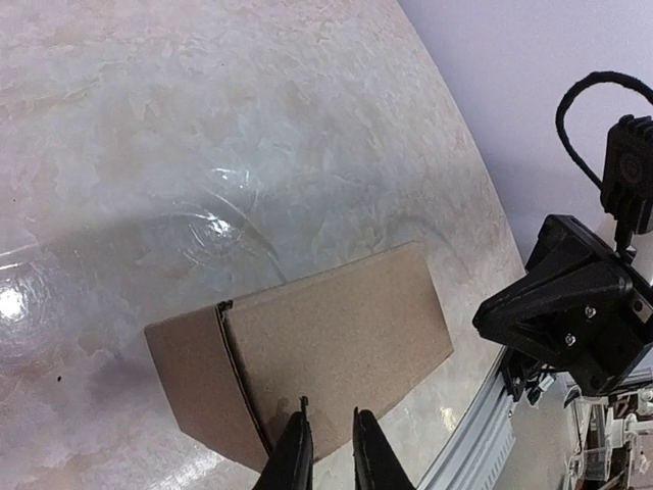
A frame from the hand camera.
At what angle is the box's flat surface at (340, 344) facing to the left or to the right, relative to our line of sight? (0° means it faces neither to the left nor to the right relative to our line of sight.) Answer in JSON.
{"direction": "right", "degrees": 41}

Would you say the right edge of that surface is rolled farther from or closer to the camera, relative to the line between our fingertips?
Farther

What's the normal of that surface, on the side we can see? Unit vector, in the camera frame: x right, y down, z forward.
x=0.63, y=-0.26, z=-0.73

